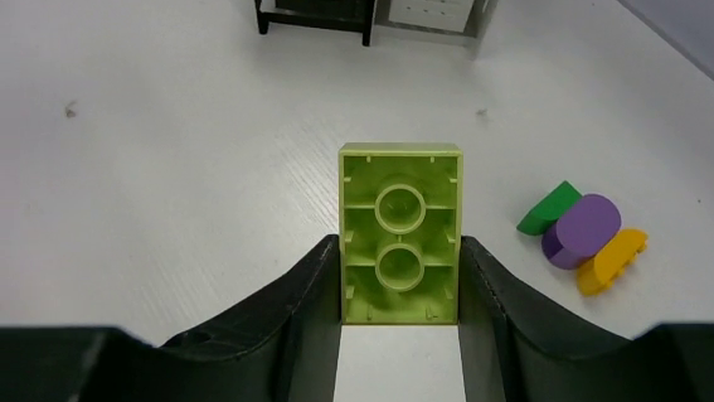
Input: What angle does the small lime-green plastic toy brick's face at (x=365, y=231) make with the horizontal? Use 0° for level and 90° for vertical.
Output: 32 deg
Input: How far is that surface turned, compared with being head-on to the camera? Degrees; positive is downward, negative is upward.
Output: 8
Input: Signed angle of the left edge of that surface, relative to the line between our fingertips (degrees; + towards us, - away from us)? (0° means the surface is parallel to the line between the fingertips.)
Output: 0
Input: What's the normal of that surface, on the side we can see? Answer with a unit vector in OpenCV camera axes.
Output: (-0.11, 0.08, -0.99)
